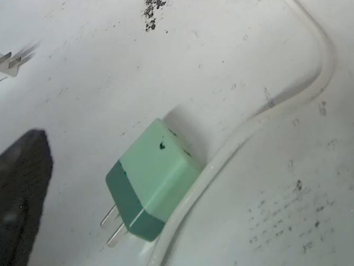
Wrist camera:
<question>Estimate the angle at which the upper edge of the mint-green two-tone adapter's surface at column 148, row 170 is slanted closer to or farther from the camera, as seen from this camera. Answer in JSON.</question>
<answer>{"direction": "farther", "degrees": 22}</answer>
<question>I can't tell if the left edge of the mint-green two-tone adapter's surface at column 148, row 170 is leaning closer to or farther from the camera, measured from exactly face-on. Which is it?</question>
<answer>Farther</answer>
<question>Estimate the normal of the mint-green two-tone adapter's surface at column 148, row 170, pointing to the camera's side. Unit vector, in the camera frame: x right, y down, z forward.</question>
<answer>(-0.51, -0.37, -0.78)</answer>
